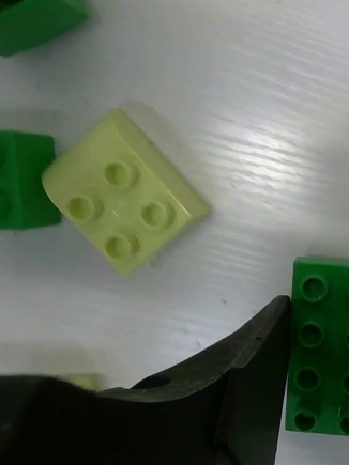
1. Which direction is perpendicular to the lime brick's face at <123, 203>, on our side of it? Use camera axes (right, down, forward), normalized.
[-0.35, 0.12, -0.93]
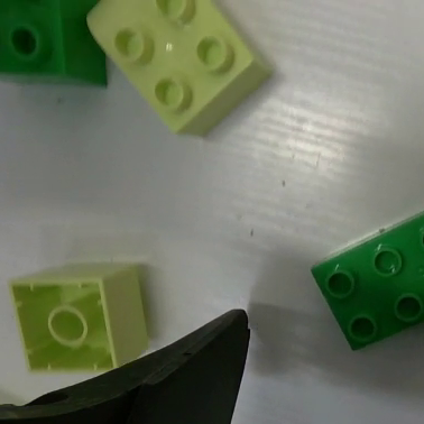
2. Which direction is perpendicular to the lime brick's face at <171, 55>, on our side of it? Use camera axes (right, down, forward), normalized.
[-0.38, 0.10, -0.92]
